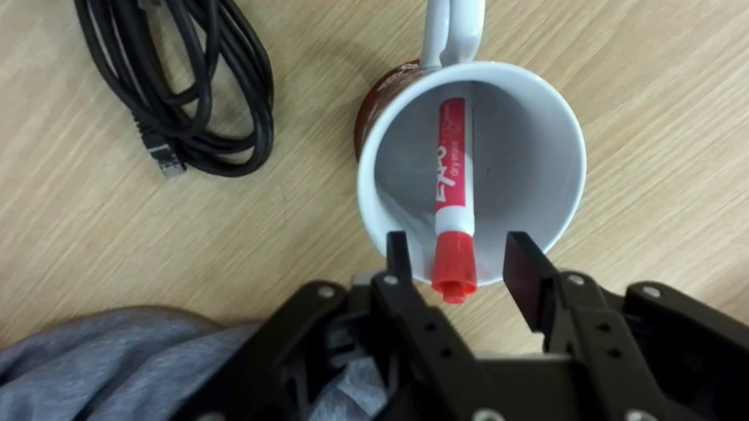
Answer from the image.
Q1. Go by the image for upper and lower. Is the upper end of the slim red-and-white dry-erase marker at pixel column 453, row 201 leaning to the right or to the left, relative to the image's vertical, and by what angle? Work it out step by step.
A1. Ends: upper column 452, row 98; lower column 454, row 303
Result: Left by 1 deg.

